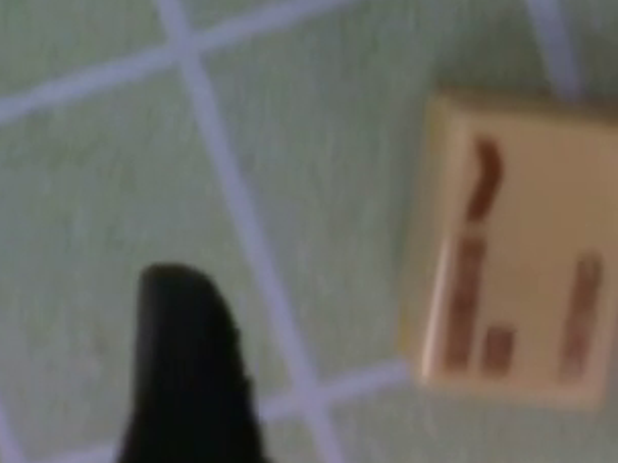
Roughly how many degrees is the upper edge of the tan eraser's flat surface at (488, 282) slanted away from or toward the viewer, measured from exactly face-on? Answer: 21° toward.
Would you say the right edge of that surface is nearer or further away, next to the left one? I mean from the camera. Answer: Further away.
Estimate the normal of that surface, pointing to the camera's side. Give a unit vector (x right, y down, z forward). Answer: (0.12, 0.33, -0.94)
